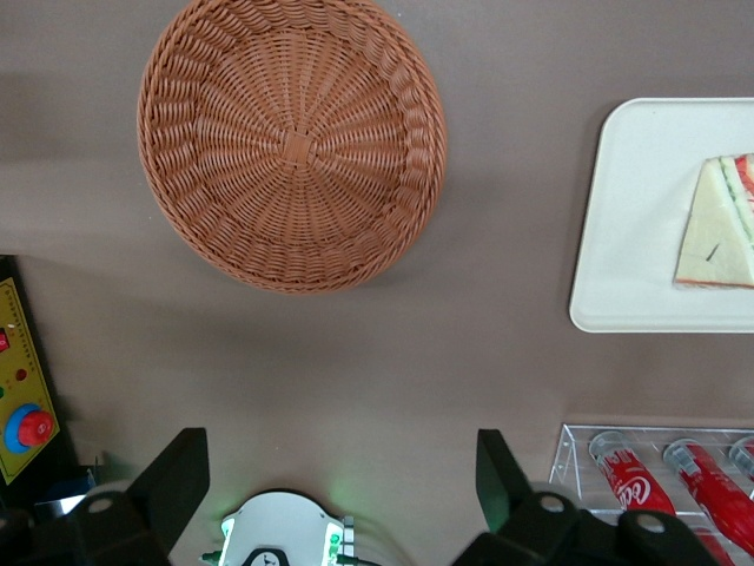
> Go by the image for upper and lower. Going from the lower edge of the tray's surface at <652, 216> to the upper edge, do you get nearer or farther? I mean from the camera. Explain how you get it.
Normal (right, down, forward): x=-0.02, y=0.40, z=-0.92
Result: Nearer.
